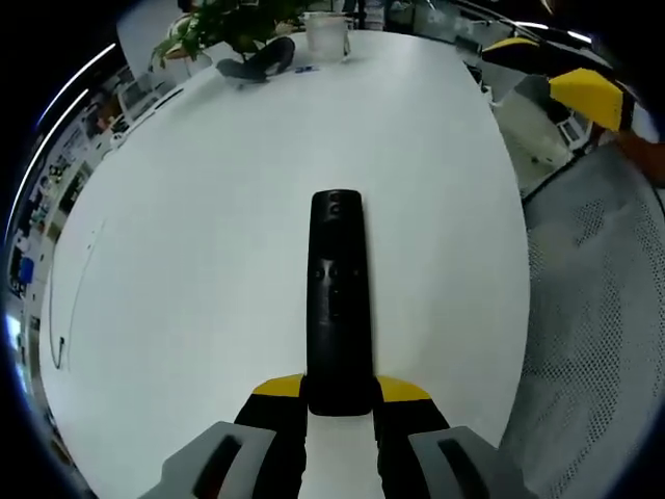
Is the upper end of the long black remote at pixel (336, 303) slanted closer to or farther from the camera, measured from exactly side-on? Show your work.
Ends: upper (336, 189); lower (338, 416)
Axis, lower to upper (right, down, forward): [0.01, -0.92, 0.40]
Result: farther from the camera
